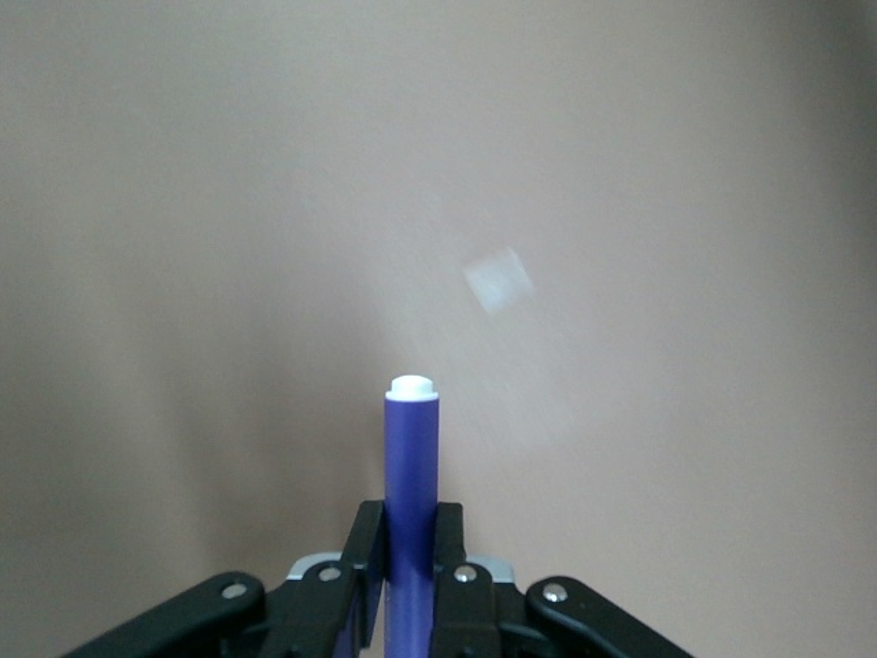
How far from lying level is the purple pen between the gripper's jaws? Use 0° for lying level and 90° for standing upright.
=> 4°
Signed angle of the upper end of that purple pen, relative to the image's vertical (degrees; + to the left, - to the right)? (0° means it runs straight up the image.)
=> -1
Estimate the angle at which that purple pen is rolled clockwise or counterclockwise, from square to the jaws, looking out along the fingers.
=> CW by 2°
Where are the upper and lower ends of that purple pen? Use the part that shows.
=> <413, 376> and <409, 657>
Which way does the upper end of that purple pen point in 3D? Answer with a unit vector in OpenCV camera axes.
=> (0.02, -1.00, -0.01)
